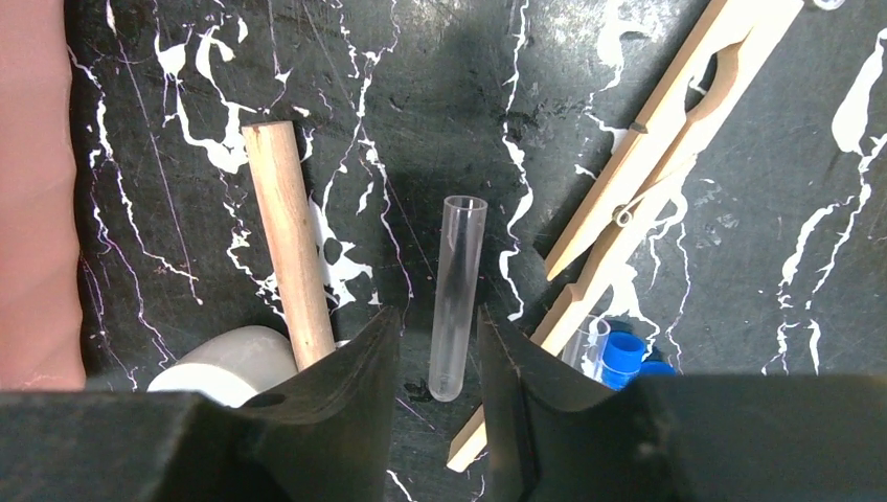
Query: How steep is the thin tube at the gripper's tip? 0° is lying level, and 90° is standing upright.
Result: 2 deg
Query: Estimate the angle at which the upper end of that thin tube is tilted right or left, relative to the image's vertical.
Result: right by 6 deg
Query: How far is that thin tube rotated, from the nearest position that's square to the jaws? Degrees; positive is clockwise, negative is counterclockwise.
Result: 5
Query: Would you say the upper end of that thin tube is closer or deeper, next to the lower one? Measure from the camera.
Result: closer
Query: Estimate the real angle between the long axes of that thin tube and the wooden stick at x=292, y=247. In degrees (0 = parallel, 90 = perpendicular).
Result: 8 deg
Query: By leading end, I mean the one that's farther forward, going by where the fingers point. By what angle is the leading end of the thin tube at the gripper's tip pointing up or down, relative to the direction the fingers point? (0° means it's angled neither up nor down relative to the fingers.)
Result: up by 66 deg
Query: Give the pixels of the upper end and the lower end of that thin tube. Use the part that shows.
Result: x=465, y=196 and x=443, y=401
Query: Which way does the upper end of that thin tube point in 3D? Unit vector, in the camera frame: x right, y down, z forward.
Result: (0.08, -0.90, -0.43)
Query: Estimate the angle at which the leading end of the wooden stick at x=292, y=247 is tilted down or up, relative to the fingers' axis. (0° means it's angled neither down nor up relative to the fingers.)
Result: up by 63 deg
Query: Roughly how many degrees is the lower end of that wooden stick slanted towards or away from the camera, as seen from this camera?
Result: away by 21 deg
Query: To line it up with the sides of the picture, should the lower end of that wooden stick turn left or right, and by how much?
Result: turn it left by 11 deg
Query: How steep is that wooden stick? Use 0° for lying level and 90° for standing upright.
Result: 0 deg
